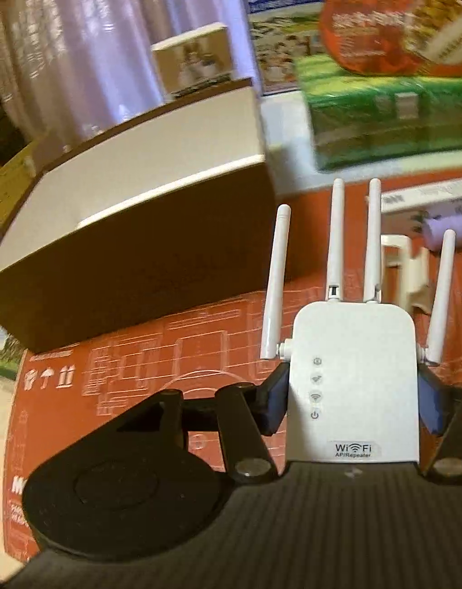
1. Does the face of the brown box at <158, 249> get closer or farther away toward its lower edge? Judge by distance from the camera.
Farther away.
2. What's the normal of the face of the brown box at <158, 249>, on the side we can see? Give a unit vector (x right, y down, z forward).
[0.06, 0.77, -0.64]
